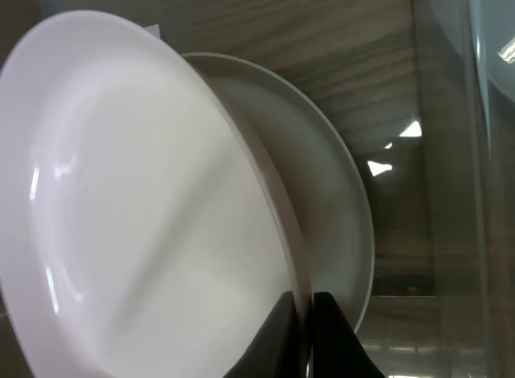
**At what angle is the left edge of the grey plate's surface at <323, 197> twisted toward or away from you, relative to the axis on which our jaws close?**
15° away from me.

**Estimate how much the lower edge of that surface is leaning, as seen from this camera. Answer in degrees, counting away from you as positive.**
6

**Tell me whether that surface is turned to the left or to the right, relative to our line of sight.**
To the left.

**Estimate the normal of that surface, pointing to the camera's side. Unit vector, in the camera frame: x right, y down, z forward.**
[-0.38, 0.08, -0.92]

